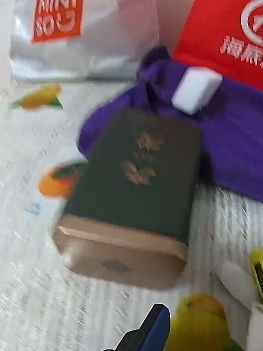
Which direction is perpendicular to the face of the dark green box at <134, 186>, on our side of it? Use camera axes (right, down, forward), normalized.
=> [0.07, -0.67, -0.74]
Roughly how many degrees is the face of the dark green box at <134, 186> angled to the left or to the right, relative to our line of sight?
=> 6° to the right.
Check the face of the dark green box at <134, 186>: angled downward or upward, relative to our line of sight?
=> Upward.
